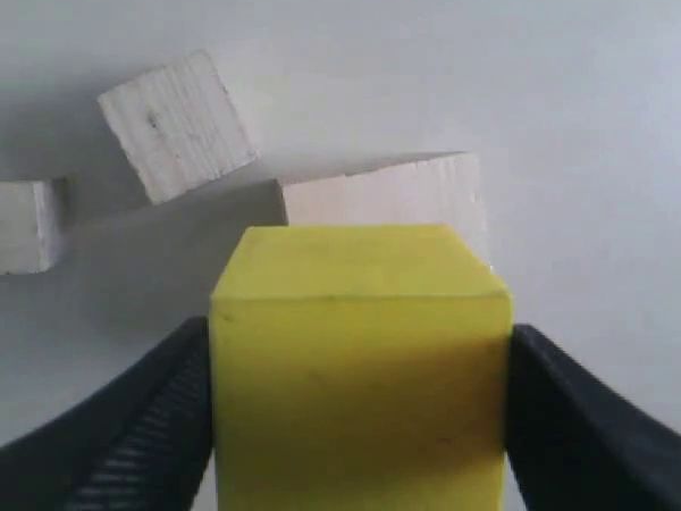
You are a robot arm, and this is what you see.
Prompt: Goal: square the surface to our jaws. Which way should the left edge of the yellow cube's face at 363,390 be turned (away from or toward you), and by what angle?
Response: Turn it 4 degrees away from me

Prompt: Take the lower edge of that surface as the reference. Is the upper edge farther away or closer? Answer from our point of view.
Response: Closer

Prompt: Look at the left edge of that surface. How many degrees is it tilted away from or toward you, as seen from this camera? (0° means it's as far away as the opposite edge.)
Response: 5 degrees toward

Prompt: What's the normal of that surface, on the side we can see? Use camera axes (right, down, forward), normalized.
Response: [0.03, 0.25, -0.97]

